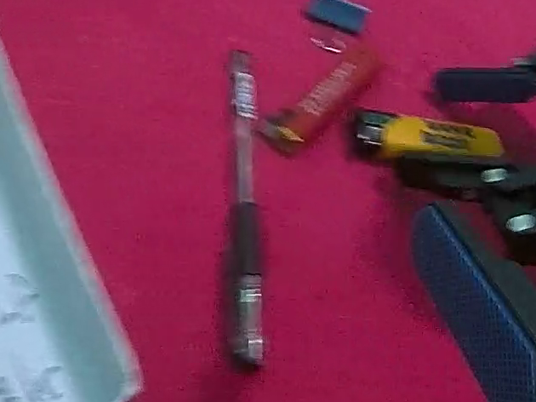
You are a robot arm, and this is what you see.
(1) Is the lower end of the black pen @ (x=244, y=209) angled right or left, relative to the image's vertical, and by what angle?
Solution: 1 degree right
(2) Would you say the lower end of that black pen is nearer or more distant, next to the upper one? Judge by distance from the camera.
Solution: nearer
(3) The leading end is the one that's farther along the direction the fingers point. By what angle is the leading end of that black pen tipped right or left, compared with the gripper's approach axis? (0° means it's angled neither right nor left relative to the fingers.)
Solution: 3 degrees right
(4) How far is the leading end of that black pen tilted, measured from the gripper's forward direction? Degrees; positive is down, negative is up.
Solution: -30
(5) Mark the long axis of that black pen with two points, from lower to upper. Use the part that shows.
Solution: (x=244, y=367) and (x=241, y=50)
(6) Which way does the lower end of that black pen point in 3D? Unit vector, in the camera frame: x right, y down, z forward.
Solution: (0.04, 0.87, -0.49)
